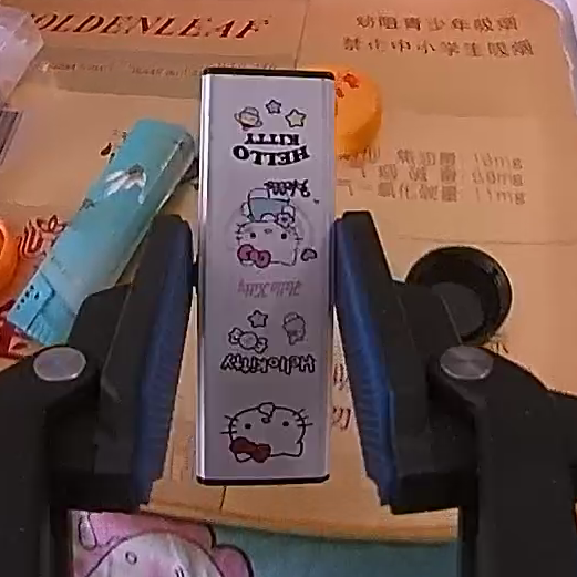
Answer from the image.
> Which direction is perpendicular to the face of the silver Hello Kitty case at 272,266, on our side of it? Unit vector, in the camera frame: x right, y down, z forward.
x=0.11, y=0.04, z=-0.99
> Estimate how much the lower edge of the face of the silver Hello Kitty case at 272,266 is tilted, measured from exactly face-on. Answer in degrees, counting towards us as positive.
0
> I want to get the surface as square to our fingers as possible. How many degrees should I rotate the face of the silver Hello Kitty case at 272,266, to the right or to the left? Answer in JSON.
{"turn": "left", "degrees": 5}
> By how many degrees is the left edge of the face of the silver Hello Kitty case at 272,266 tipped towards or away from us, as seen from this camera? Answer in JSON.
{"direction": "towards", "degrees": 5}
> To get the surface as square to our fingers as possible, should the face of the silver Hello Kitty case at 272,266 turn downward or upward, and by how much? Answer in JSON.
{"turn": "down", "degrees": 32}
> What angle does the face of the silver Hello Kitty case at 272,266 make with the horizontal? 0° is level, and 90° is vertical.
30°.
